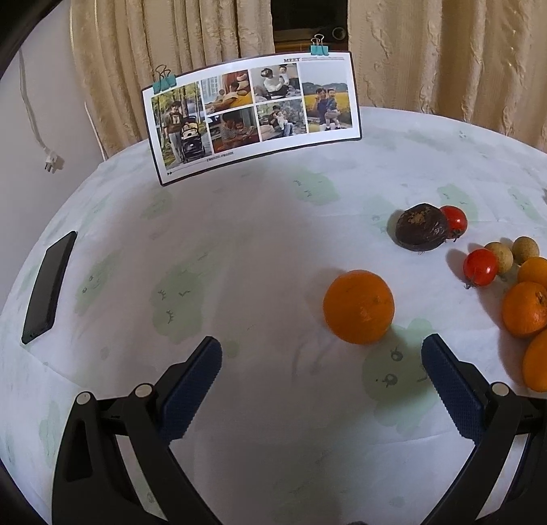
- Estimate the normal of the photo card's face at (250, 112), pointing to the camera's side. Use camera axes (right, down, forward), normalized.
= [0.17, 0.46, -0.87]
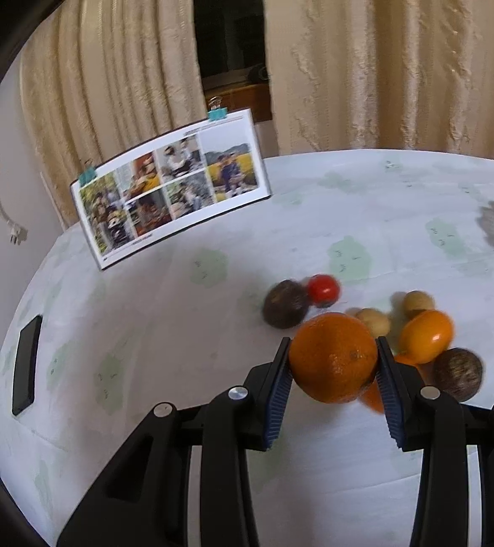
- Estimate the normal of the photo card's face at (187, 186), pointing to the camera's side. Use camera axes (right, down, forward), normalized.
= [0.18, 0.35, -0.92]
